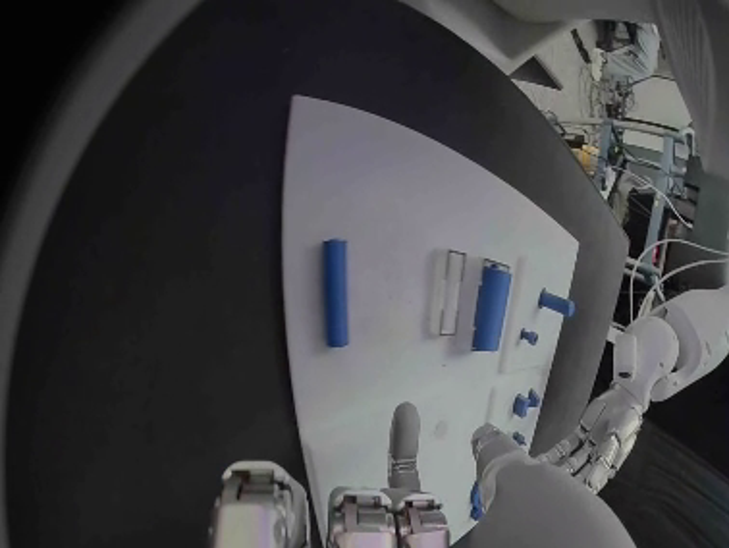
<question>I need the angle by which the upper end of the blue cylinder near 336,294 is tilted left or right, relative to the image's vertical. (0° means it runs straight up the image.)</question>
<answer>Left by 2°</answer>
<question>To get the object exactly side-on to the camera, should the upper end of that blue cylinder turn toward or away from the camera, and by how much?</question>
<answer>Turn it away from the camera by 8°</answer>
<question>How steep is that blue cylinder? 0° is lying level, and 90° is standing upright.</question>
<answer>2°</answer>
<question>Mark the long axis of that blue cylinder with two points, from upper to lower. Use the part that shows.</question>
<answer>335,239 and 338,347</answer>
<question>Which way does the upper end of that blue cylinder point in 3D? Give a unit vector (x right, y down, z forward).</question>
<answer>x=-0.01, y=-1.00, z=-0.08</answer>
